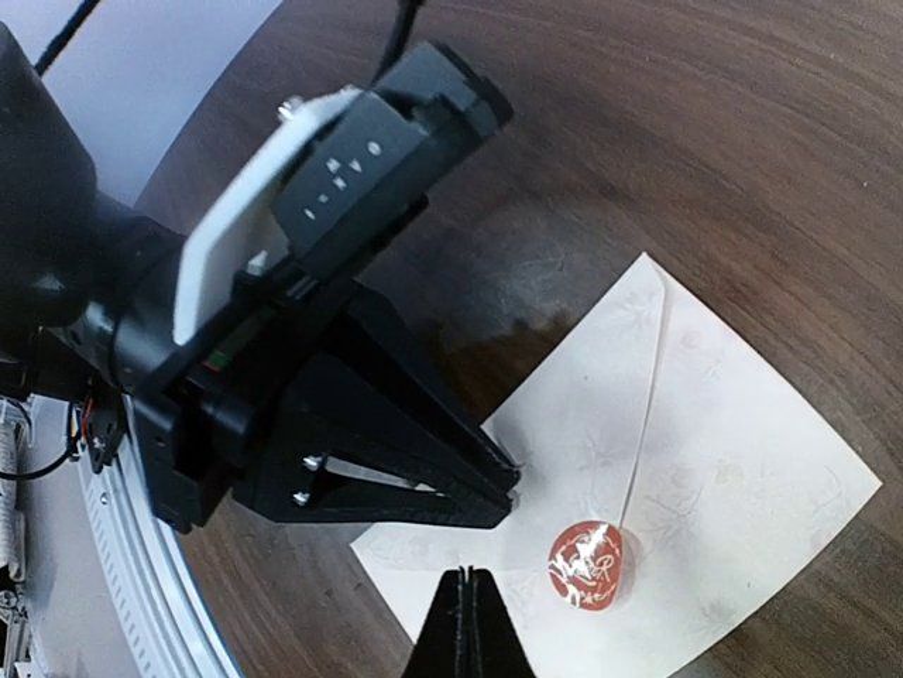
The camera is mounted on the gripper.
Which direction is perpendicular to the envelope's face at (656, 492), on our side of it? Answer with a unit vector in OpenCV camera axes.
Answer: x=-0.48, y=-0.24, z=-0.85
